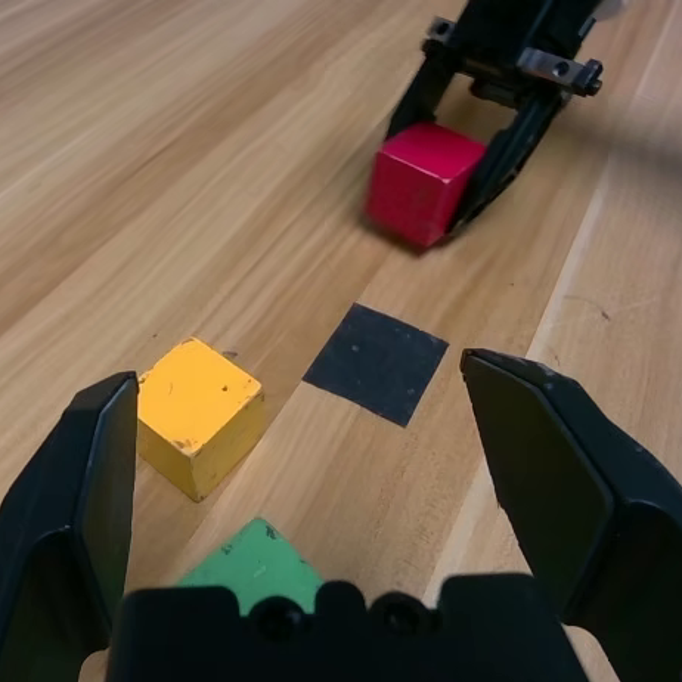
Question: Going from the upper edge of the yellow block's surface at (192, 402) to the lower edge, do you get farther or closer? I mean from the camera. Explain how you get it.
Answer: Normal (right, down, forward): x=0.13, y=-0.65, z=-0.75
Result: closer

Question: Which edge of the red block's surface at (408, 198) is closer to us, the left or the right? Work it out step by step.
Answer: Normal (right, down, forward): x=-0.60, y=0.51, z=-0.61
Result: right

